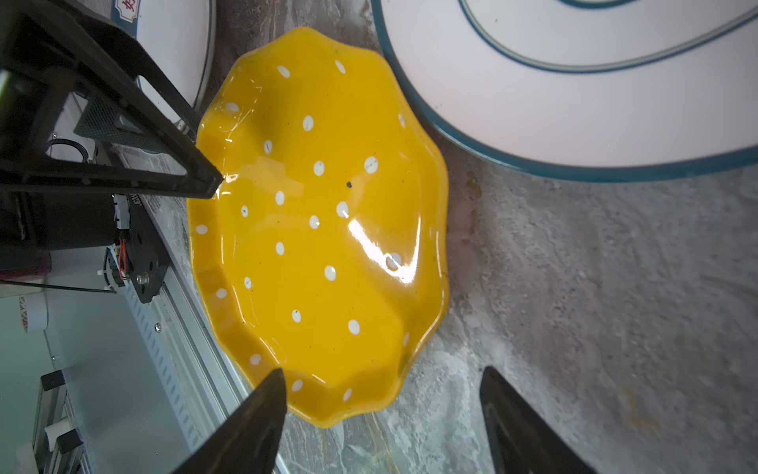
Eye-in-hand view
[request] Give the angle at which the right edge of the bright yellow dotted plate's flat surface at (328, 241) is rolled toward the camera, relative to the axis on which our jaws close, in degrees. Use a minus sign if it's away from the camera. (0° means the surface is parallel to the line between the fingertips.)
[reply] 31
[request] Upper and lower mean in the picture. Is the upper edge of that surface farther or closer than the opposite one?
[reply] closer
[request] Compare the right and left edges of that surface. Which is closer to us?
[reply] the right edge
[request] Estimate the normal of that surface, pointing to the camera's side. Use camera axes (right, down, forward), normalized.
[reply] x=-0.51, y=0.11, z=-0.85
